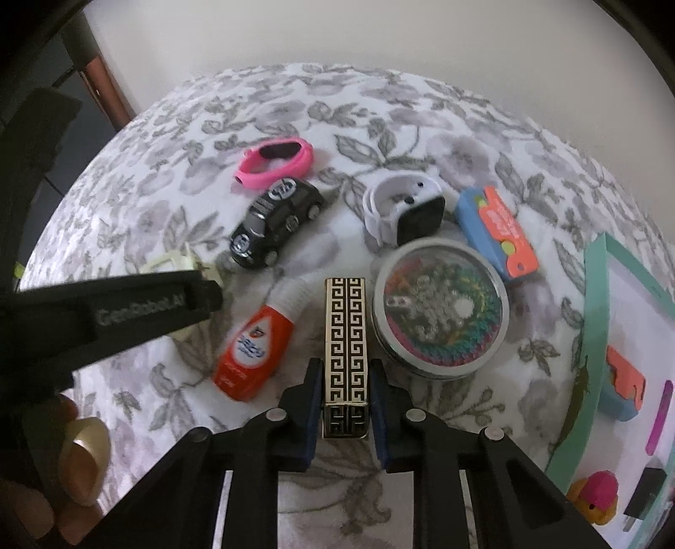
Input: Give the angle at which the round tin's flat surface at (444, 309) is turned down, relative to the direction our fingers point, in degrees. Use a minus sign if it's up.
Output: -34
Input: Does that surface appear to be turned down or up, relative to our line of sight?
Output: up
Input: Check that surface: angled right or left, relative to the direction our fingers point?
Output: left
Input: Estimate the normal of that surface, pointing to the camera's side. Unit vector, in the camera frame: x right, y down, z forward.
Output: x=-0.17, y=-0.40, z=-0.90
